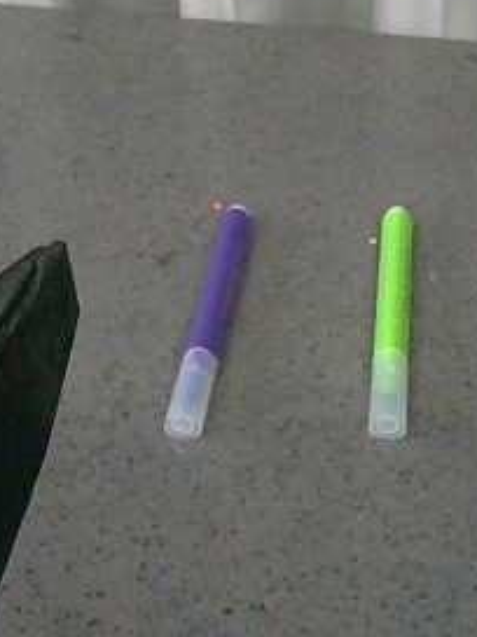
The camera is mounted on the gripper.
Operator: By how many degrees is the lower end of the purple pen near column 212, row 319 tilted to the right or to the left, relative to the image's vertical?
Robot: to the left by 15°
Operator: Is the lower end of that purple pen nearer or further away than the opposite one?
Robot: nearer
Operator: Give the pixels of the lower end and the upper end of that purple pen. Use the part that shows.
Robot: column 181, row 438 and column 241, row 206
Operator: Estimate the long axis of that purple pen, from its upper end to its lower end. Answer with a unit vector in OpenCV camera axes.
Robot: [-0.16, 0.73, -0.67]
